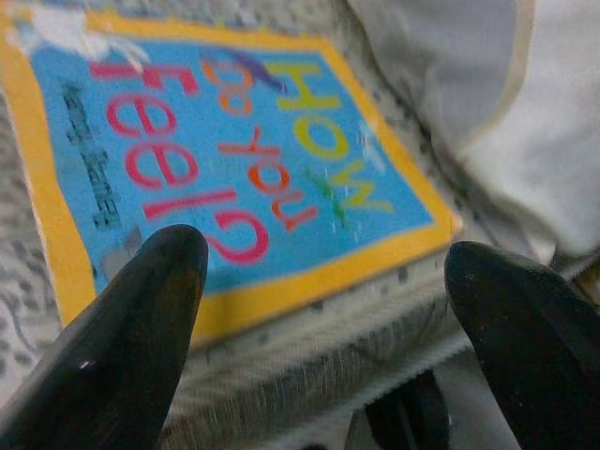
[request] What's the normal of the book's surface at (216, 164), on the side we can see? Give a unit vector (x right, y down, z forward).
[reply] x=0.35, y=-0.52, z=-0.78
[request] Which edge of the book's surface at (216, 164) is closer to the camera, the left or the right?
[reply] left
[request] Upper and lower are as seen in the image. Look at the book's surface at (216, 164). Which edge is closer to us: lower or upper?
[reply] lower
